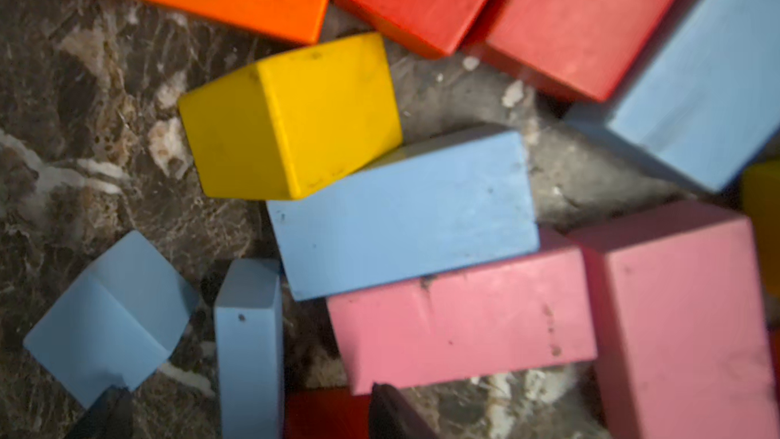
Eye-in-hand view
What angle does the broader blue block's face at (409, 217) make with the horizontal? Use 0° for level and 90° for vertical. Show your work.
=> Normal (right, down, forward): x=0.20, y=0.31, z=-0.93
Up: x=0.19, y=0.29, z=-0.94
Result: 1°
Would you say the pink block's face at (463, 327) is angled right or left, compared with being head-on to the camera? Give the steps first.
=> Normal (right, down, forward): x=0.19, y=0.29, z=-0.94
Result: right
